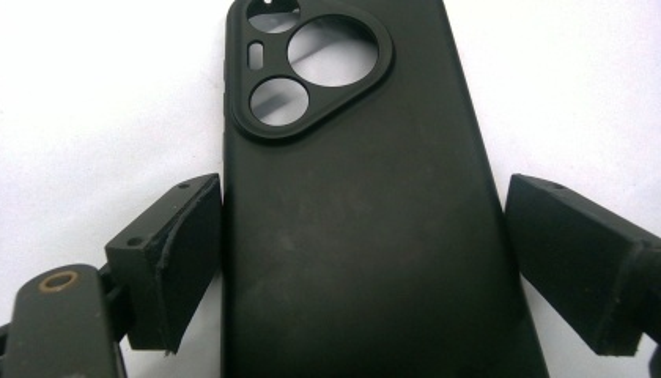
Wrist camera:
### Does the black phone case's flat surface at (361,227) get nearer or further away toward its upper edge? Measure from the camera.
Further away

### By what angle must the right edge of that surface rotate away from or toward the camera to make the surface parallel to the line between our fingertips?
Turn it 2° away from the camera

